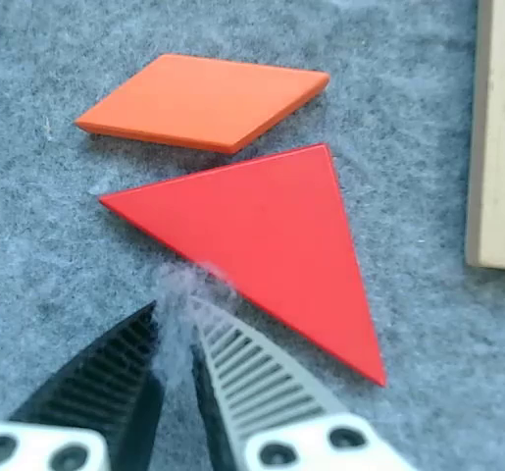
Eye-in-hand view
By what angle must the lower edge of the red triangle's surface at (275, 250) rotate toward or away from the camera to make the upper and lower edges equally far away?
Turn it 1° away from the camera.
